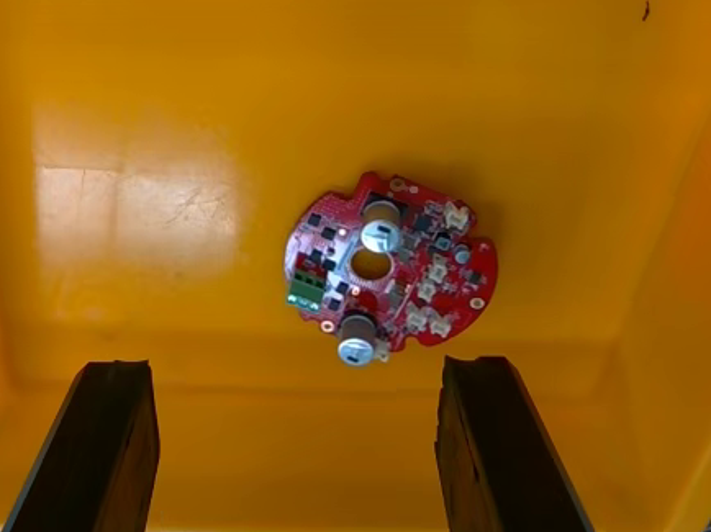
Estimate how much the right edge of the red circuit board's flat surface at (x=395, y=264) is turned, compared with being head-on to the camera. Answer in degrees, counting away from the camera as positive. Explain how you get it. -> Normal (right, down, forward): x=-0.09, y=0.63, z=-0.77
Result: -3
